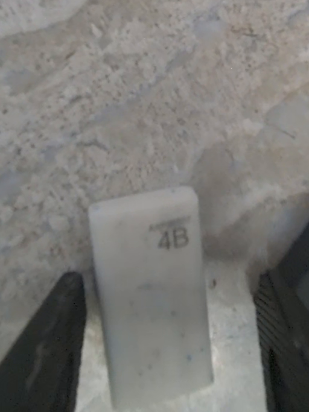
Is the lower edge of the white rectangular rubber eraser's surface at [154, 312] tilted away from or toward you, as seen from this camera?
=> away from me
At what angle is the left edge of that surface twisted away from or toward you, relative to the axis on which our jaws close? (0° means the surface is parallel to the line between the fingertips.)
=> toward me by 10°
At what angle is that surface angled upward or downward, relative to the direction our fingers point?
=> upward by 18°
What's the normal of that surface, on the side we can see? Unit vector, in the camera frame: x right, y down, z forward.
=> x=0.12, y=0.46, z=-0.88
